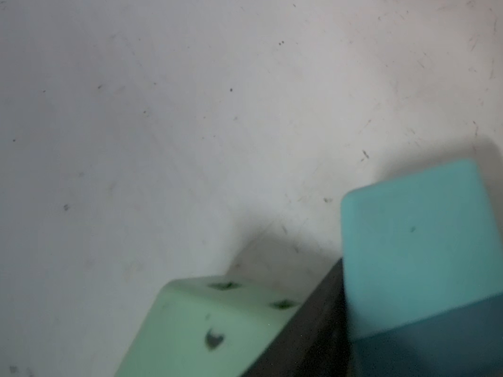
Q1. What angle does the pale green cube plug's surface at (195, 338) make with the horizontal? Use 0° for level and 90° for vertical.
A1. 2°.

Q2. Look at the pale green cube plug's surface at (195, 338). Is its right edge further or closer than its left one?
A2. Closer.

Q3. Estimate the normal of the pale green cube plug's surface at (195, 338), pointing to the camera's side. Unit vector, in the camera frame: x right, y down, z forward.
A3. x=-0.54, y=-0.22, z=-0.81

